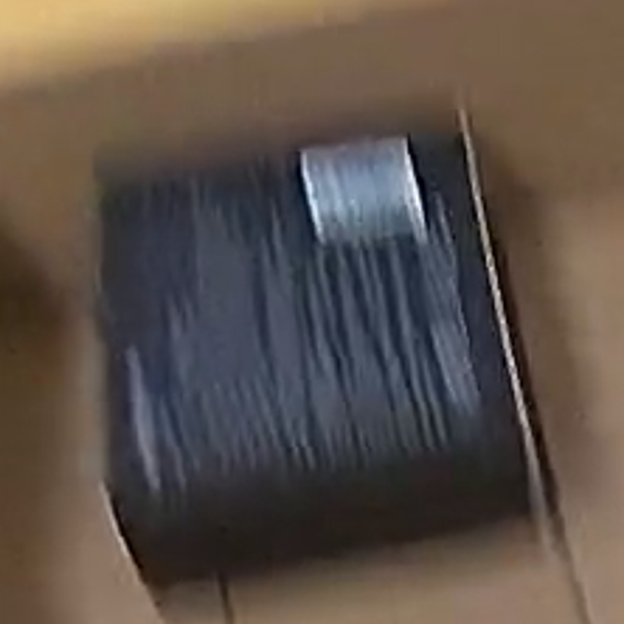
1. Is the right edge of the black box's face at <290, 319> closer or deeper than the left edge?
Closer.
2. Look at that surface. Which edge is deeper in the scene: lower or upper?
The upper edge.
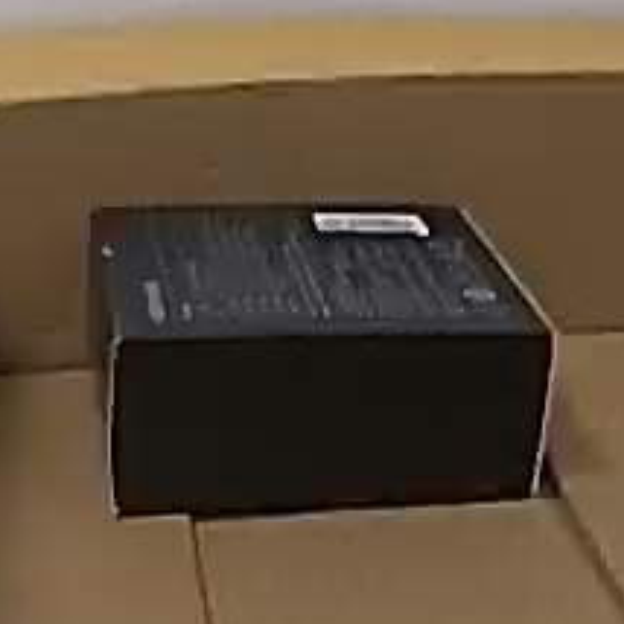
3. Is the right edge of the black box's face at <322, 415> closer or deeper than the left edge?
Deeper.
